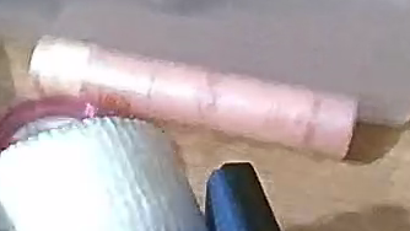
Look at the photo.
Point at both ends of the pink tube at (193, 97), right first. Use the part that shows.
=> (355, 134) and (31, 57)
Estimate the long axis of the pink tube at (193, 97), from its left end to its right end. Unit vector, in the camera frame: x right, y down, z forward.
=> x=0.96, y=0.23, z=-0.15
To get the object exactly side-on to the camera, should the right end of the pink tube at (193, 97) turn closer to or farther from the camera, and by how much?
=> turn it farther from the camera by 10°
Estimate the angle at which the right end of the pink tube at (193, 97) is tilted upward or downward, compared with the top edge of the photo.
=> downward by 13°
